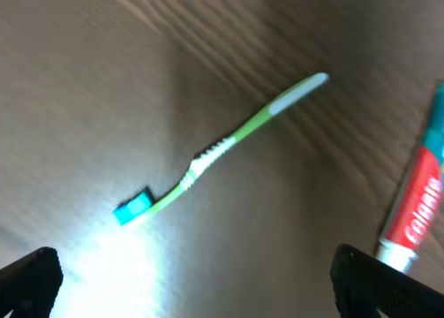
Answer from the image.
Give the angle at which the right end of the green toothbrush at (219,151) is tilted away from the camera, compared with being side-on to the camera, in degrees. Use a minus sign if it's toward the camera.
1

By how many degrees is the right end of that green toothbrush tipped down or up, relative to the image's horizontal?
39° up

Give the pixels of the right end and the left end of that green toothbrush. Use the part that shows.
(322,69) and (123,228)

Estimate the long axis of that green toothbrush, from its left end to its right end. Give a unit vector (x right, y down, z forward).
(0.78, -0.62, 0.01)

